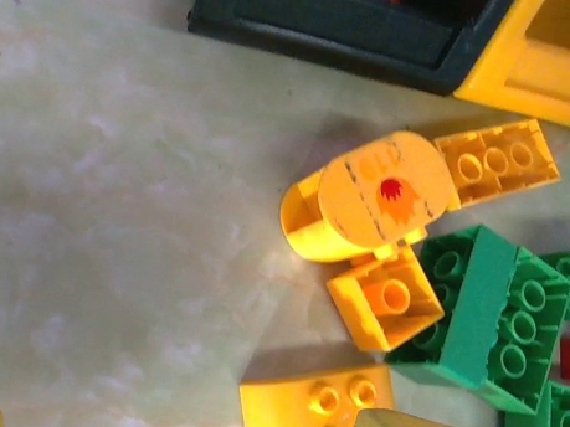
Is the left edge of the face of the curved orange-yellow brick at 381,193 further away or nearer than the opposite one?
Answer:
Nearer
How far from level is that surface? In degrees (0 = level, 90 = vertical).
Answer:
1 deg
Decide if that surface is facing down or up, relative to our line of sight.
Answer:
Up
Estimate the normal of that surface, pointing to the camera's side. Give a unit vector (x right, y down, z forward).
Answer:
x=0.46, y=-0.25, z=-0.85
